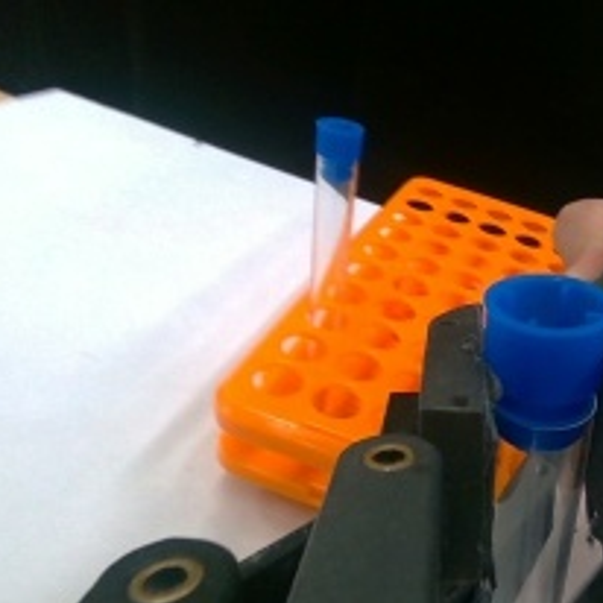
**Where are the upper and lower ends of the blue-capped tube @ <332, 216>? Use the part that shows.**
<342, 118> and <322, 309>

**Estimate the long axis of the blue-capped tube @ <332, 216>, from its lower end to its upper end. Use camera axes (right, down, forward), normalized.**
[0.07, -0.82, -0.57]

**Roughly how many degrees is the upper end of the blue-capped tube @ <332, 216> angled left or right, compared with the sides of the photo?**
6 degrees right

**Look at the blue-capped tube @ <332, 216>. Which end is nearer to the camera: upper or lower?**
The upper end

